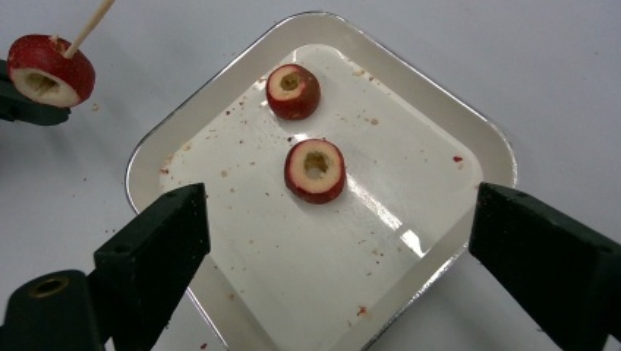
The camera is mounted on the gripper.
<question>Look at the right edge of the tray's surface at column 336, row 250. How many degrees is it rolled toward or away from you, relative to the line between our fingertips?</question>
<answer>Toward by 11 deg</answer>
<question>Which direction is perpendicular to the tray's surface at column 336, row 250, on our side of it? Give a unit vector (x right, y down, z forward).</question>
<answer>[-0.18, -0.32, -0.93]</answer>
